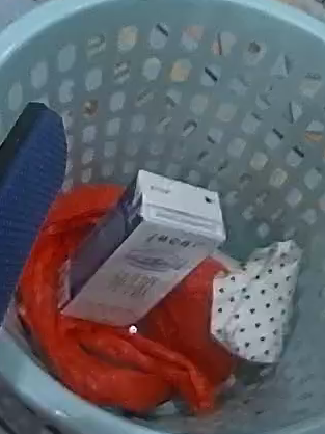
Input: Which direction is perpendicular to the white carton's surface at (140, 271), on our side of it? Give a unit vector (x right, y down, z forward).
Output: [0.06, 0.79, -0.61]
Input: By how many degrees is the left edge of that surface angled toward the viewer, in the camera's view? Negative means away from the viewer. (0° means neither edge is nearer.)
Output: 4
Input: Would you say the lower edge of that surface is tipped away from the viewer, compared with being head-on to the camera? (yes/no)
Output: yes
